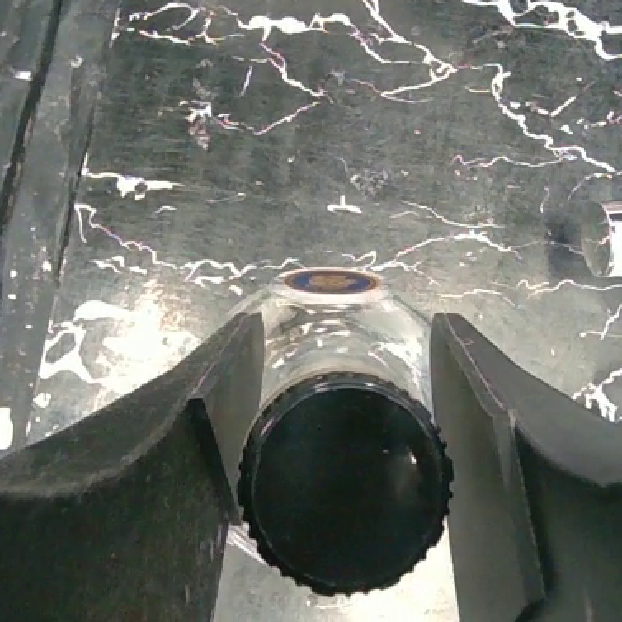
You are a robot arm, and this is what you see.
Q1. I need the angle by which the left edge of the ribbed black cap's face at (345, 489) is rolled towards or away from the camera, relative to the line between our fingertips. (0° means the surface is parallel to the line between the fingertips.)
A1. Towards by 2 degrees

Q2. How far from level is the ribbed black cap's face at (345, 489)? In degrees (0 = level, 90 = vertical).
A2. 3 degrees

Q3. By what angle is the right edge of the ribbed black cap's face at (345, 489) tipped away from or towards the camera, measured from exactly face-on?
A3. Away by 2 degrees

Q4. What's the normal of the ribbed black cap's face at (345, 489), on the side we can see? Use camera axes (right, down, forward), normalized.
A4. [-0.01, -0.04, -1.00]

